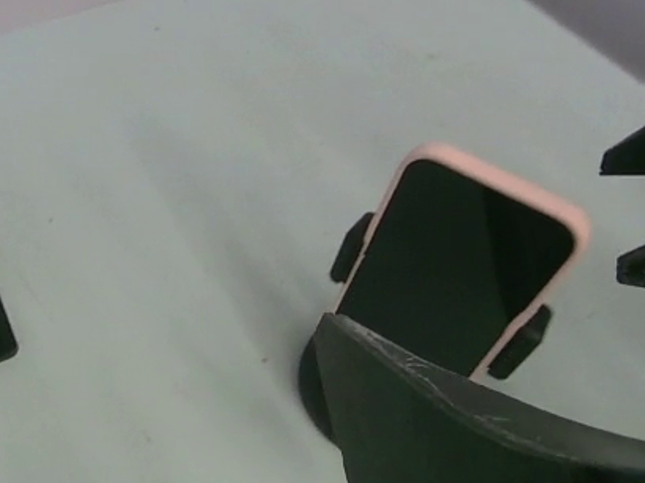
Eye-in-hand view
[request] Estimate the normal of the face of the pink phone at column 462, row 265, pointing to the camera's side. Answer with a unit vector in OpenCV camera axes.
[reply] x=-0.46, y=0.50, z=-0.74
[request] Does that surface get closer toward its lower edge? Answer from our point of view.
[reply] no
